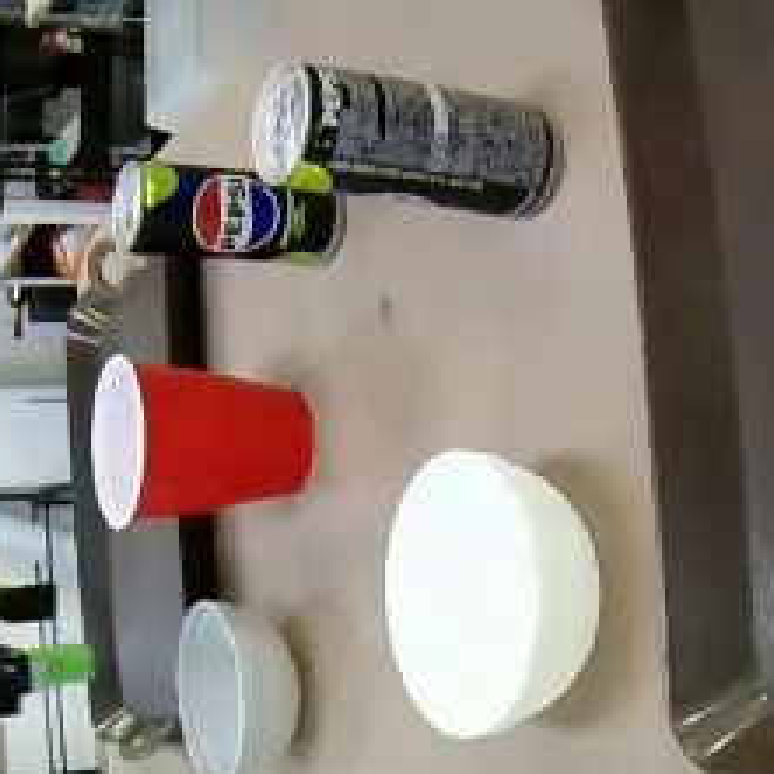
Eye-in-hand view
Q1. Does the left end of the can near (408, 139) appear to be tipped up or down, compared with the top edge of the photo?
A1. Up

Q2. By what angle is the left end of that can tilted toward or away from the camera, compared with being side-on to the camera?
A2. 28° toward

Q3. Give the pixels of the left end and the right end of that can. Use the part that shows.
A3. (255, 111) and (559, 173)

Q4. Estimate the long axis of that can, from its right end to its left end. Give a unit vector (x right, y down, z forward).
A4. x=-0.88, y=-0.09, z=-0.47

